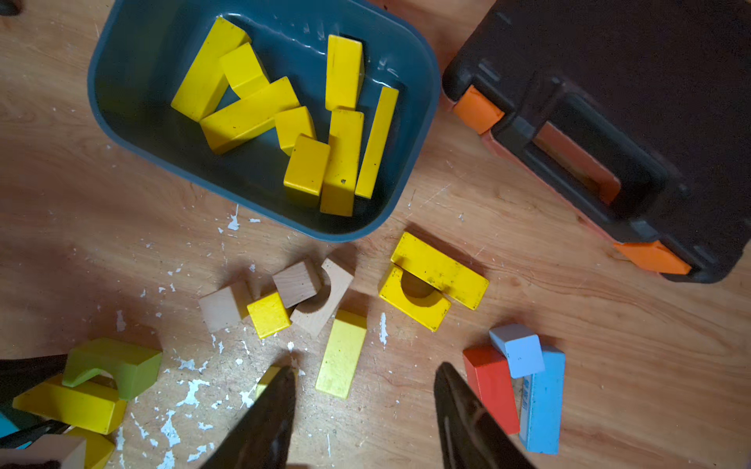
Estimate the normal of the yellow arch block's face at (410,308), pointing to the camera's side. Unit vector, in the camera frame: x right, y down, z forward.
x=0.03, y=-0.01, z=-1.00
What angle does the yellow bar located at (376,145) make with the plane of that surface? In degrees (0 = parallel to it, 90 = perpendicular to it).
2°
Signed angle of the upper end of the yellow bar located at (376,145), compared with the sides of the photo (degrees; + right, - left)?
15
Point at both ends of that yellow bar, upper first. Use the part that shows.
(391,87) and (362,196)
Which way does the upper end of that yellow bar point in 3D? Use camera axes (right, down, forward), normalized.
x=0.28, y=-0.96, z=-0.01
